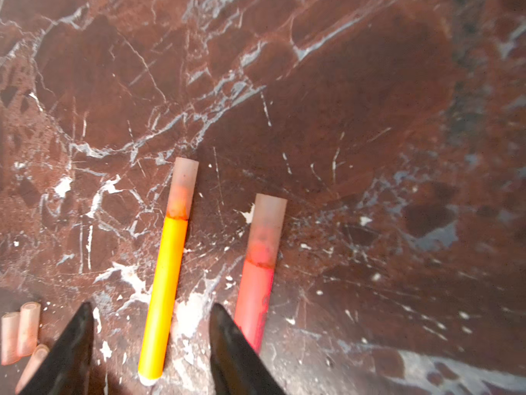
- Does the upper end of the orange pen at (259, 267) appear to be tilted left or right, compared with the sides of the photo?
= right
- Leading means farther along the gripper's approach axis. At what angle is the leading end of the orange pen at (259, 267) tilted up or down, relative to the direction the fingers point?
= 61° up
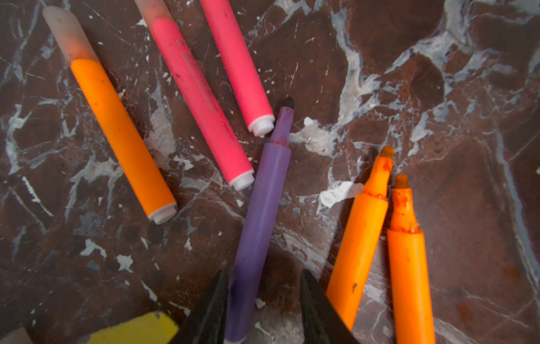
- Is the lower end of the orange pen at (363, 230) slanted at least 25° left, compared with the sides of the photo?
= no
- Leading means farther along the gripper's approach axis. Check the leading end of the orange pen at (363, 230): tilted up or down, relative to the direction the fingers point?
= up
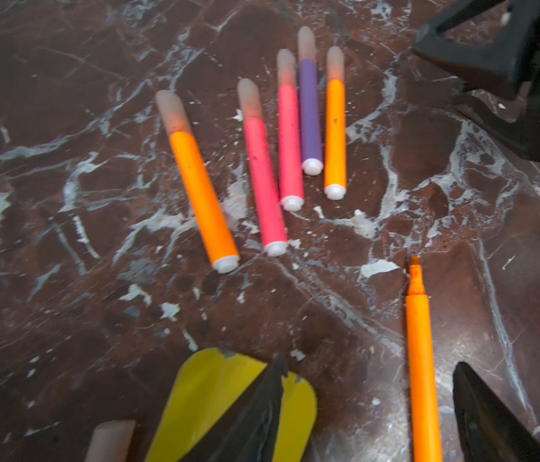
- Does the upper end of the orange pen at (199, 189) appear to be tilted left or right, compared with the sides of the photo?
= left
